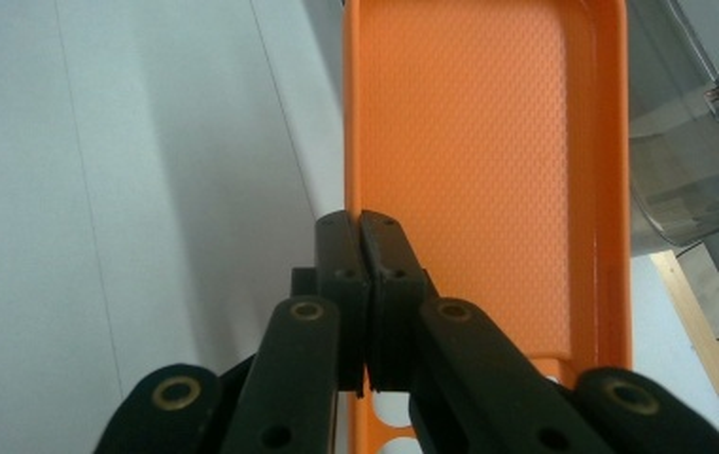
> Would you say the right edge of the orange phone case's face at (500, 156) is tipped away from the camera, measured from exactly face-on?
yep
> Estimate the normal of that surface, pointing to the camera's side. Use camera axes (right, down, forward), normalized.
(0.17, 0.04, -0.98)
